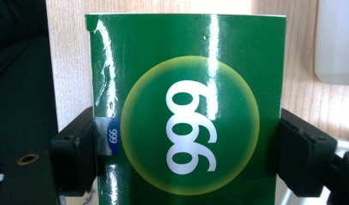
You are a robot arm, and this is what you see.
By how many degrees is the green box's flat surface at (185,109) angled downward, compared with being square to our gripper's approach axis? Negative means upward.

-9

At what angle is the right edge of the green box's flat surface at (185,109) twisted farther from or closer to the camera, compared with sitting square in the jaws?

1 degree farther.

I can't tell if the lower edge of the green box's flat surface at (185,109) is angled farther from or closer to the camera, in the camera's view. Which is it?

Farther.

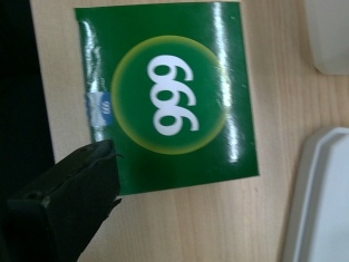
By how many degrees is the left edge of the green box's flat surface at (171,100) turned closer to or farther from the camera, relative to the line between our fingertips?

6 degrees closer.

